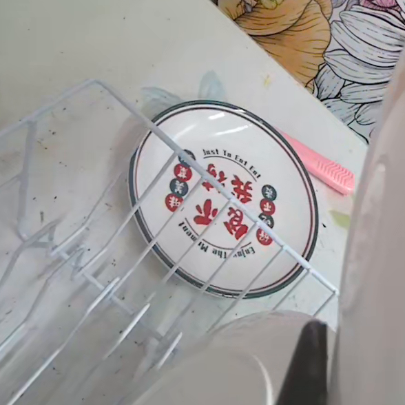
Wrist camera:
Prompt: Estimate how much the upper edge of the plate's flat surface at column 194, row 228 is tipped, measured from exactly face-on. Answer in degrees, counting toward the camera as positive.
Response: -27

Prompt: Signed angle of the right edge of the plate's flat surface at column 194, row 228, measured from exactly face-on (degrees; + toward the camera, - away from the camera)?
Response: -23

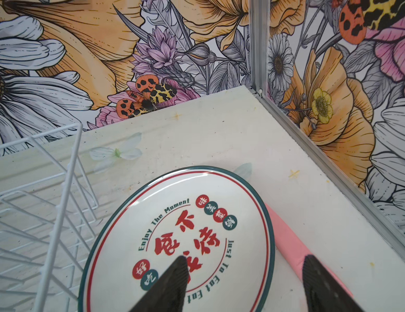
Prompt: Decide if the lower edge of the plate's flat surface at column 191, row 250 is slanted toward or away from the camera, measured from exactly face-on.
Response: Toward the camera.

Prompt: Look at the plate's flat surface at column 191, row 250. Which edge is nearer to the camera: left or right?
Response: The right edge.

